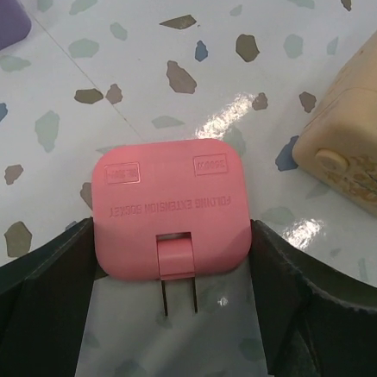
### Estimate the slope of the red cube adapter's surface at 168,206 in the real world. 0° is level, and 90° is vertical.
1°.

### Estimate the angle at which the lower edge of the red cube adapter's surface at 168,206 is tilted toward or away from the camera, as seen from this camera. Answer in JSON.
{"direction": "toward", "degrees": 6}

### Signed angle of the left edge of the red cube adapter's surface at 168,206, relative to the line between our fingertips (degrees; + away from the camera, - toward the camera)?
-1

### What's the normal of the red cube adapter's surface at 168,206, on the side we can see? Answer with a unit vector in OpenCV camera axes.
(0.02, -0.15, -0.99)

